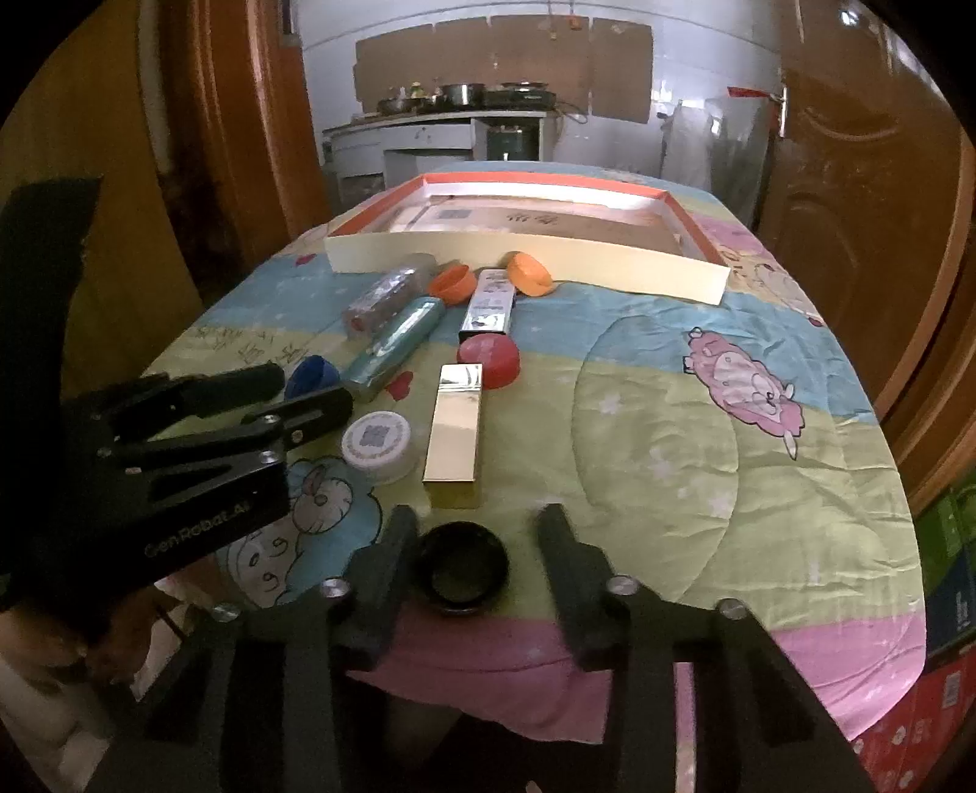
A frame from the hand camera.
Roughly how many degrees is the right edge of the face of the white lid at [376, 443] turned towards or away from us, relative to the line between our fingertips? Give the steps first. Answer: Normal (right, down, forward): x=-0.06, y=-0.71, z=-0.70
Line between the fingertips: x=1.00, y=0.00, z=0.02
Result: 4° towards
